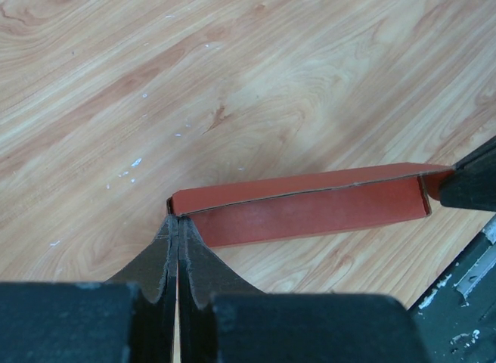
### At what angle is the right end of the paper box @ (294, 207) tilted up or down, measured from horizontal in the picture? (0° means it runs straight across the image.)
7° up

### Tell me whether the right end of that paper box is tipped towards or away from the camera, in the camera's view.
away

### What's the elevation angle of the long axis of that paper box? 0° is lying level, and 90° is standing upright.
7°

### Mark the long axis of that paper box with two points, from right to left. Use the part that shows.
(455, 186) and (169, 223)

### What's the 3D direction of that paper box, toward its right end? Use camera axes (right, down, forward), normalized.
(0.97, -0.12, 0.23)

